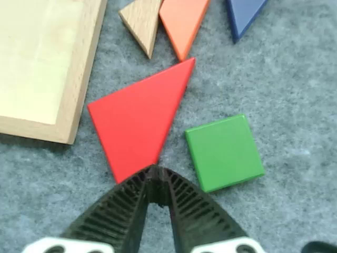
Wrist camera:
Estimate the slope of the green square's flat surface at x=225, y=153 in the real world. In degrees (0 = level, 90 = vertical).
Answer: 2 degrees
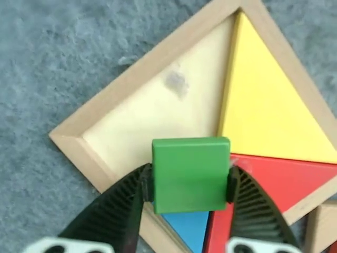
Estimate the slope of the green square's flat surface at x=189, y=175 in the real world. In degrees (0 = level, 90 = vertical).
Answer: 4 degrees
